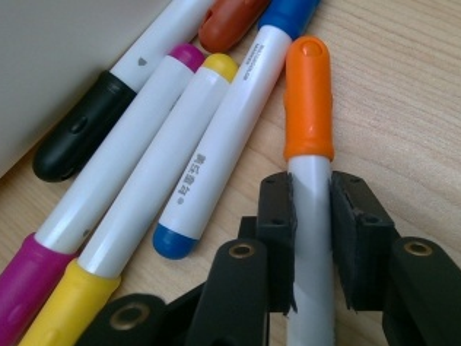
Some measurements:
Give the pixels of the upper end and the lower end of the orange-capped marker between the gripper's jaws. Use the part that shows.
(307, 36) and (309, 160)

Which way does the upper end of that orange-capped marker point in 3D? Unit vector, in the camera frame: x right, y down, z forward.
x=0.03, y=-0.98, z=0.19

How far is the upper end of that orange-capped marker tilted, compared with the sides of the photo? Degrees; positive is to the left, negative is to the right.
1

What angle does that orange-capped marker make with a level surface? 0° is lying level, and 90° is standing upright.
4 degrees

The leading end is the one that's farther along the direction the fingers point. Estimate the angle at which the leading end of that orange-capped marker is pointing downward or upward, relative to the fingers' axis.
up by 62 degrees

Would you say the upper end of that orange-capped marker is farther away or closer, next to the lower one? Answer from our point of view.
farther away

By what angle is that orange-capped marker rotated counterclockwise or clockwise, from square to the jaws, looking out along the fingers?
0 degrees

